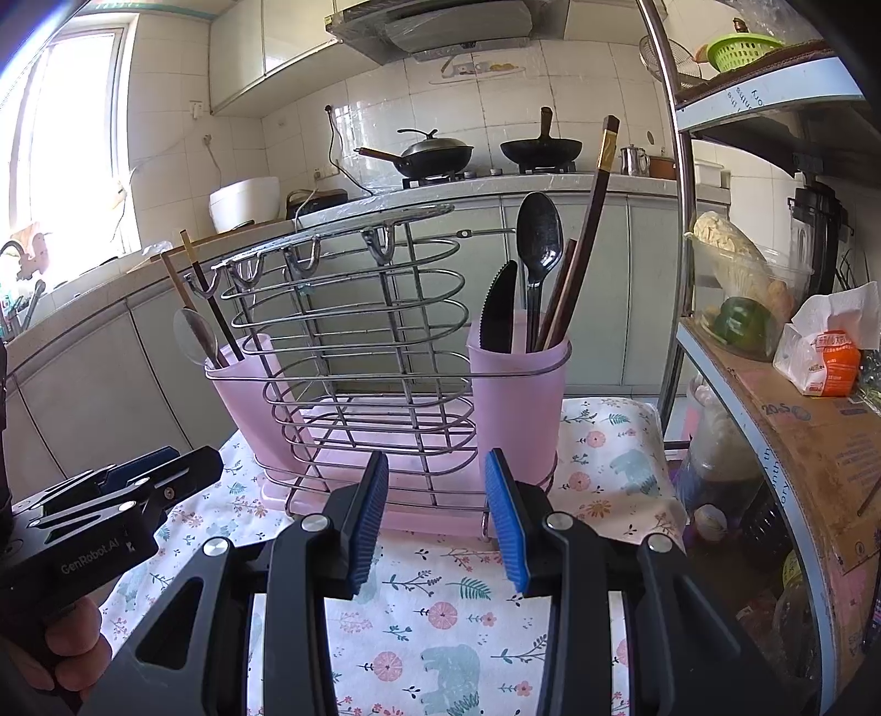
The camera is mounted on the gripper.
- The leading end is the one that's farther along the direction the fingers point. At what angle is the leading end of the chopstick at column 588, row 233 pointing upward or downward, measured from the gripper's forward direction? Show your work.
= Ends: lower column 551, row 351; upper column 614, row 116
Axis, upper to lower (right, down, forward): (-0.17, 0.86, 0.48)
Fingers: (-0.01, -0.21, 0.98)
Result: Downward by 73°.
